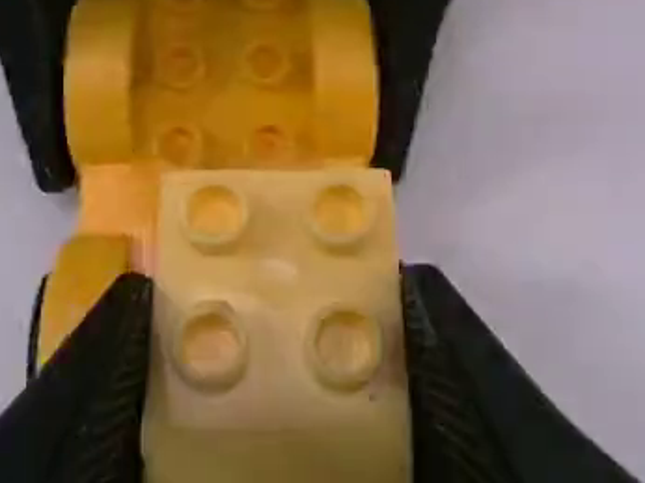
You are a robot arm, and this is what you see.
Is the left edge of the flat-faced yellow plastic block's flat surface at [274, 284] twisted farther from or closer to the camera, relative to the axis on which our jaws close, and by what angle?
closer by 2 degrees

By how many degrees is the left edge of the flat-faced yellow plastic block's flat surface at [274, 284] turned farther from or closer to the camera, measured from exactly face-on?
0 degrees

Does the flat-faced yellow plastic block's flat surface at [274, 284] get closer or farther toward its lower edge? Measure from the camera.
closer

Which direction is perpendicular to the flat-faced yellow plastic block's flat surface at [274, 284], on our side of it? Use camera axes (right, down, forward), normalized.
[0.06, -0.29, -0.96]

